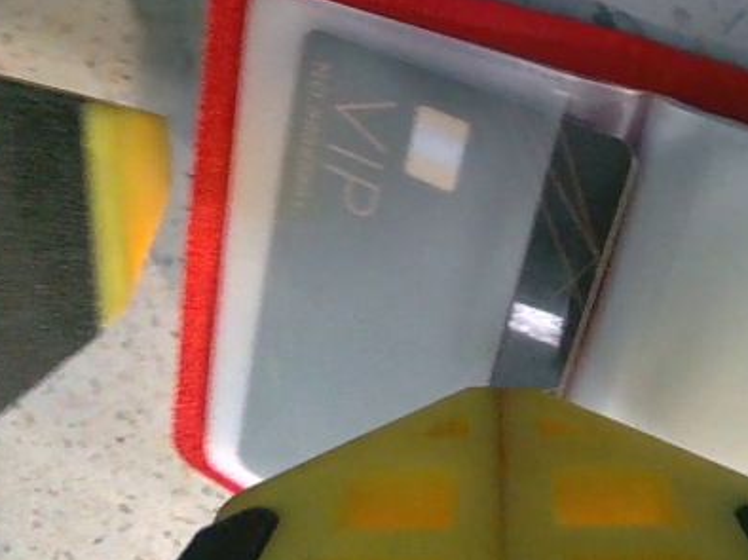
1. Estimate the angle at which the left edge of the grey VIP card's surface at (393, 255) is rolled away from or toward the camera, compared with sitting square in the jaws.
Away from the camera by 24 deg
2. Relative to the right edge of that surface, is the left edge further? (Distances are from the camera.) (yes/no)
Yes
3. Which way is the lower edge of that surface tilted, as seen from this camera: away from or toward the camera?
Away from the camera
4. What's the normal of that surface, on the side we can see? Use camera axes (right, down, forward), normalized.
x=-0.54, y=0.35, z=-0.76
